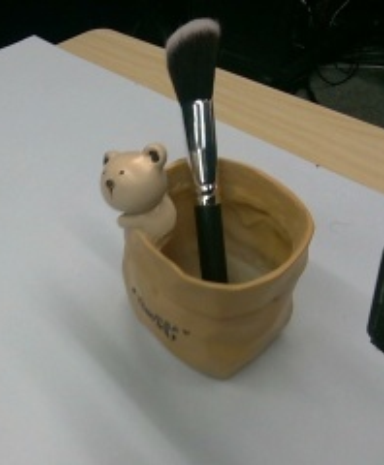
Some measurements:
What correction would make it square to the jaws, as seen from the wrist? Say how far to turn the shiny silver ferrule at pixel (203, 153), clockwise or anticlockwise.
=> Turn it clockwise by 8 degrees.
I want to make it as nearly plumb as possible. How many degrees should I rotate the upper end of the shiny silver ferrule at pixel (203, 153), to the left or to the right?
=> Turn it right by 8 degrees.
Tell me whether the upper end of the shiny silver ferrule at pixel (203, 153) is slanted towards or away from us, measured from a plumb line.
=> Away.
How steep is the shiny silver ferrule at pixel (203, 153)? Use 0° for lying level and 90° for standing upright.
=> 52 degrees.
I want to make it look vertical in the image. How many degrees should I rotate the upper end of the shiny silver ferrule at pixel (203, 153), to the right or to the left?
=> Turn it right by 6 degrees.
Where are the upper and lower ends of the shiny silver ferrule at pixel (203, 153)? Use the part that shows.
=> (197, 99) and (208, 205)
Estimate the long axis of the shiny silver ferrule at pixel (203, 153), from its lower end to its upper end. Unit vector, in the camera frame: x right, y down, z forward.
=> (-0.10, -0.98, -0.16)
